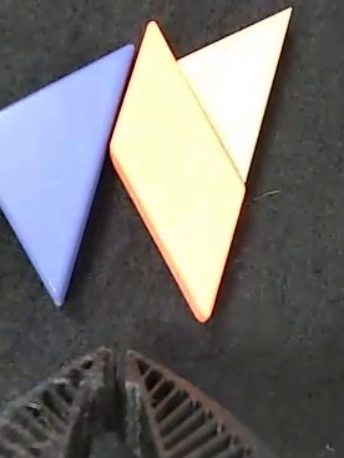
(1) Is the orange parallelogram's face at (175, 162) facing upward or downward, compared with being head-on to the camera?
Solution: up
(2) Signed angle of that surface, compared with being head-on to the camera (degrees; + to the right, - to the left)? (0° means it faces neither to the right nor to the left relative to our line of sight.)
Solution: 7
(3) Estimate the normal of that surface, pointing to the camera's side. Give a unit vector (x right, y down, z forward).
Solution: (0.11, -0.19, -0.97)
